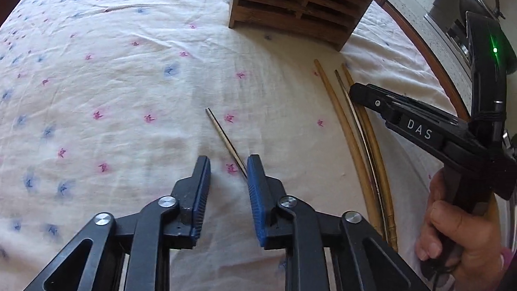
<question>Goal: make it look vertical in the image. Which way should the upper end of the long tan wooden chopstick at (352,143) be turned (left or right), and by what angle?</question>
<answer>Turn it 20° right</answer>
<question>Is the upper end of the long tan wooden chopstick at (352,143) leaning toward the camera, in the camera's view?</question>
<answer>No</answer>
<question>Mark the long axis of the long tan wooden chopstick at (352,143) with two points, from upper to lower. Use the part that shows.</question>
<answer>(314,59) and (376,231)</answer>
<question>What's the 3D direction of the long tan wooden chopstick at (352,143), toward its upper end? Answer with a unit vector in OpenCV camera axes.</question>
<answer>(-0.21, -0.92, 0.34)</answer>
